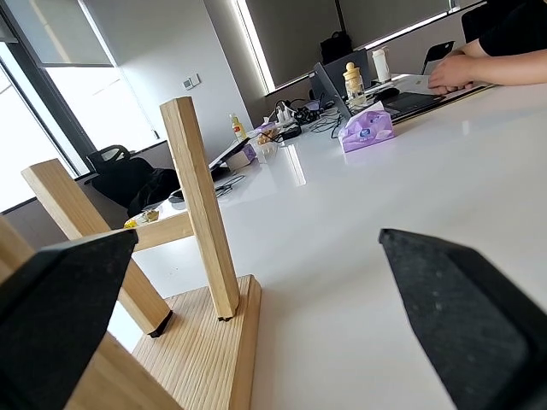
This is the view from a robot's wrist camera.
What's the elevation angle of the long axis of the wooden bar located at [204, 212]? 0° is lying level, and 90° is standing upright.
76 degrees
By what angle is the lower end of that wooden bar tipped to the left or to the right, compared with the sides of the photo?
15 degrees to the right
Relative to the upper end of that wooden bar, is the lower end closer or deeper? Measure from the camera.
Deeper
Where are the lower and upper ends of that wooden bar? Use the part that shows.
[231, 317] and [174, 98]
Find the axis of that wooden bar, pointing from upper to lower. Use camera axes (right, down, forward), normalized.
x=0.17, y=0.96, z=0.24
